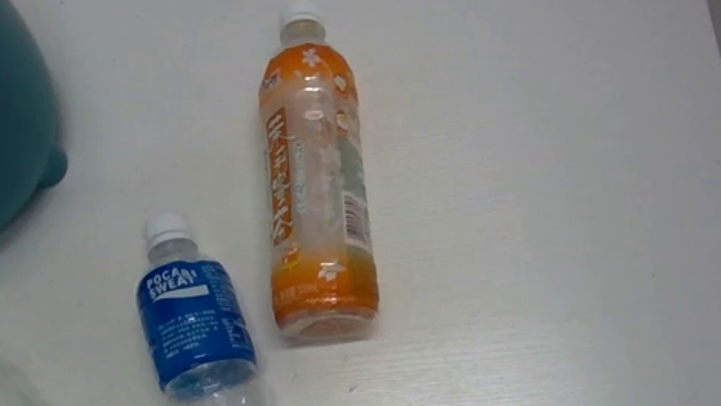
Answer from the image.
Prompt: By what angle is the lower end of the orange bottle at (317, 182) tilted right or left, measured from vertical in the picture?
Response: 4 degrees right

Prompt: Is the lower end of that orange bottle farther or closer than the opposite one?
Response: Closer

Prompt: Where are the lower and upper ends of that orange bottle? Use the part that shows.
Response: (329, 340) and (302, 1)

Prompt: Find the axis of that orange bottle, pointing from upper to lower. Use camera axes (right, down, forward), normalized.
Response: [0.10, 0.89, -0.44]

